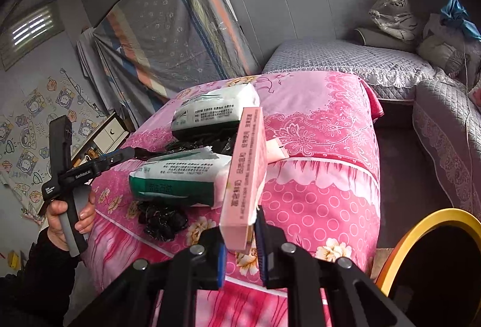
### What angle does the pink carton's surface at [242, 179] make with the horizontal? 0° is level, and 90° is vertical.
11°

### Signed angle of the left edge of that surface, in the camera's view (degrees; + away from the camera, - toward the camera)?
10

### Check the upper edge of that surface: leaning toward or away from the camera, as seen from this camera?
Away

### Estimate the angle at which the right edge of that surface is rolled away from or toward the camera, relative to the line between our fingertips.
Toward by 9°

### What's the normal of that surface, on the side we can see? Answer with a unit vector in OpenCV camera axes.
x=-0.15, y=-0.66, z=-0.74

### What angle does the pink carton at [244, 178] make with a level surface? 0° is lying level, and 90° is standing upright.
2°

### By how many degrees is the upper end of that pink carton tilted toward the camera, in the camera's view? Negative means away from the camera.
-44

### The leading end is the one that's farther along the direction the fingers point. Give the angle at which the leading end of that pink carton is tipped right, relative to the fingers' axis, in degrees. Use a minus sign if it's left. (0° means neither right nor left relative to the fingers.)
10

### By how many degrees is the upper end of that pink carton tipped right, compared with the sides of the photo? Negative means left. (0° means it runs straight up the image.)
9

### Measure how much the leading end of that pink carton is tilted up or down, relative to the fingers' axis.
Up by 35°

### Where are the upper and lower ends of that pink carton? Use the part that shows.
[255, 106] and [233, 250]

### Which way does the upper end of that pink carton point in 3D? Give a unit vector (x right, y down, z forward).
x=0.14, y=-0.74, z=0.66

